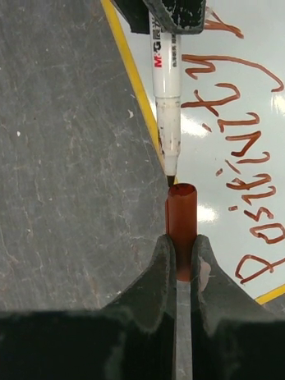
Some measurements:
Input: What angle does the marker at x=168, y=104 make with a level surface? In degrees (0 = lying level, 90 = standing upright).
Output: 13 degrees
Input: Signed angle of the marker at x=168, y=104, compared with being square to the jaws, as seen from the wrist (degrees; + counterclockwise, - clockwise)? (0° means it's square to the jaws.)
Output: 1
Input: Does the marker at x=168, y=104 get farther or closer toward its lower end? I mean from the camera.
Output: Farther
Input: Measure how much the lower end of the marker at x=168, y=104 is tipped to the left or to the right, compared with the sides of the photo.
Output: Right by 3 degrees
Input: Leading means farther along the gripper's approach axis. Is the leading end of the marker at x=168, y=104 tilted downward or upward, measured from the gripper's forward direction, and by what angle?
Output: Up by 68 degrees
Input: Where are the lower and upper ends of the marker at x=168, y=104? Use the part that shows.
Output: x=171, y=185 and x=164, y=14
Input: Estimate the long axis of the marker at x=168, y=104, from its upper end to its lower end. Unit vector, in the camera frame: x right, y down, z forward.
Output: (0.08, 0.89, 0.45)
